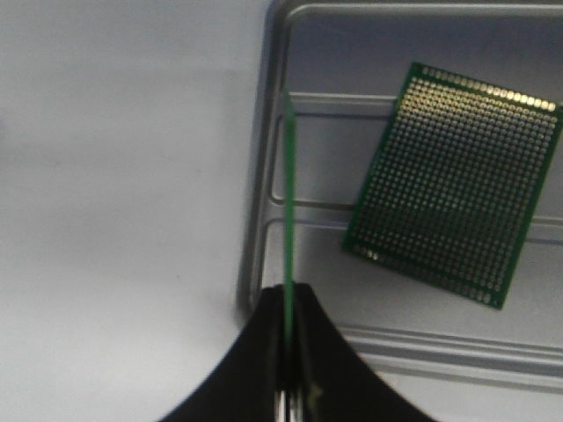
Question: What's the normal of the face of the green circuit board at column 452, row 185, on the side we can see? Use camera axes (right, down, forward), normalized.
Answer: [-0.13, -0.16, -0.98]

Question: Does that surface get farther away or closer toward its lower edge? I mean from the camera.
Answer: closer

